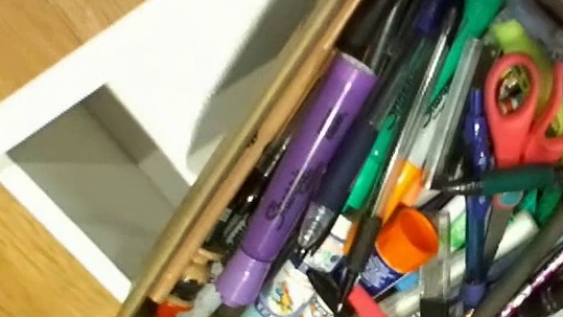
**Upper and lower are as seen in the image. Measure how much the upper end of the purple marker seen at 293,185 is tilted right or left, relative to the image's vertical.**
right by 28 deg

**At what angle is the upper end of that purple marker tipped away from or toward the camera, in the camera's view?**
toward by 20 deg

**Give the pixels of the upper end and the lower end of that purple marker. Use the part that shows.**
359,61 and 228,305

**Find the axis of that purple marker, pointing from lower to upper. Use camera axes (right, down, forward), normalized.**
[0.45, -0.83, -0.31]

